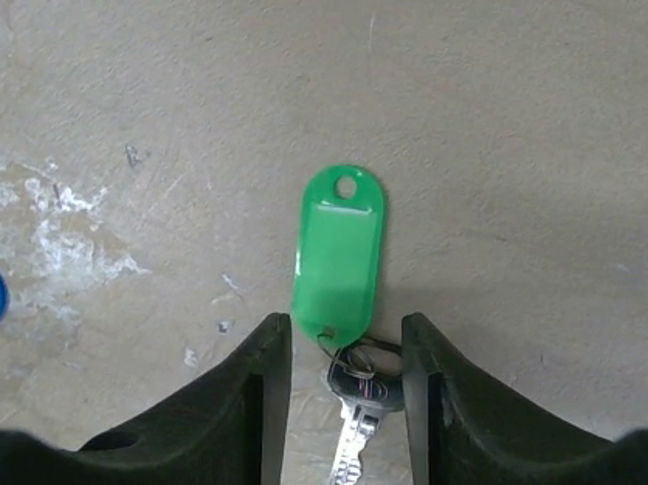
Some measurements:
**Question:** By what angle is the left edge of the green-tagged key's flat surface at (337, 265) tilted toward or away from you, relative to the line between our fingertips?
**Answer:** Away from me by 10 deg

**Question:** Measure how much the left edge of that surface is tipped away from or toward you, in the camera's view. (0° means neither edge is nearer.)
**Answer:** Away from me by 11 deg

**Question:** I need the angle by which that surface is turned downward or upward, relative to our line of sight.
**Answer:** Downward by 7 deg

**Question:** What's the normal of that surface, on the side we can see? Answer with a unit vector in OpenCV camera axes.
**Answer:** [-0.21, 0.07, -0.97]

